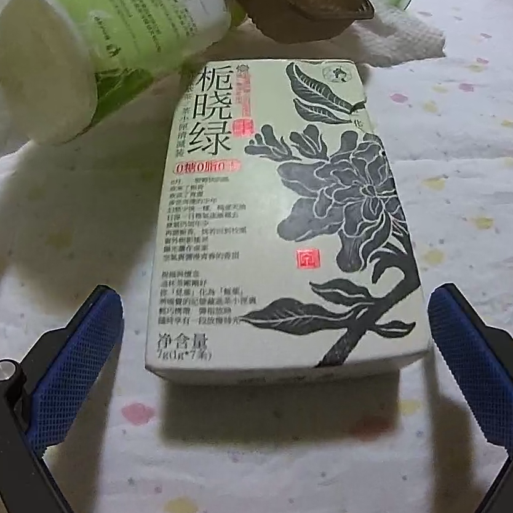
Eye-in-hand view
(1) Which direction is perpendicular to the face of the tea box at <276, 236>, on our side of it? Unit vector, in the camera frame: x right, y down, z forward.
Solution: (-0.02, -0.43, -0.90)
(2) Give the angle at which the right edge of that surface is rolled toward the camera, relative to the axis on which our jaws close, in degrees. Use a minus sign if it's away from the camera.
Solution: 0
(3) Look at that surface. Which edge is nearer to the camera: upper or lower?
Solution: the lower edge
